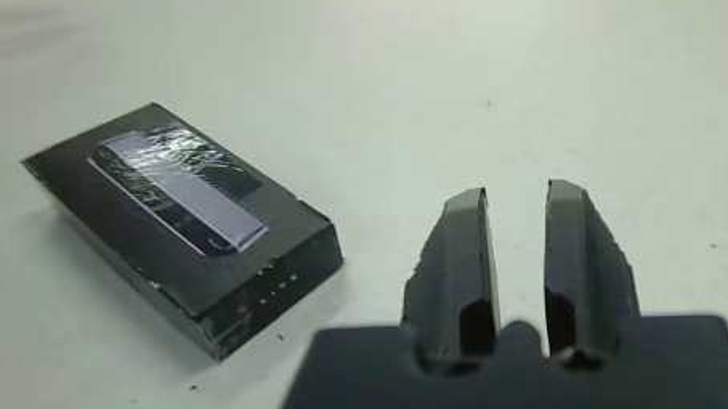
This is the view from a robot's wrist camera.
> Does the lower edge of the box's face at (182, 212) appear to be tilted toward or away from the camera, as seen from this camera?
toward
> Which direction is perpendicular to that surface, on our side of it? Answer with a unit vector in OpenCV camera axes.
x=-0.11, y=-0.70, z=-0.70
